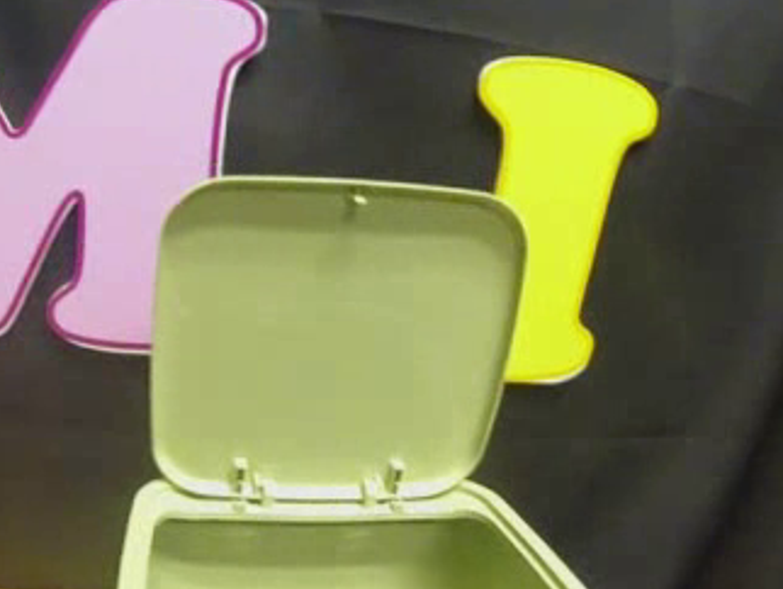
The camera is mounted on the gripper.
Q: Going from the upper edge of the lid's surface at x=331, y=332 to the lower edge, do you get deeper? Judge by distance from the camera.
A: yep
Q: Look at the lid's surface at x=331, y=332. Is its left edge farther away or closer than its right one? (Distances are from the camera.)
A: closer
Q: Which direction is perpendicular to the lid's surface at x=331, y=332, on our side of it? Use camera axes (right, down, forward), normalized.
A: x=0.25, y=0.28, z=-0.93
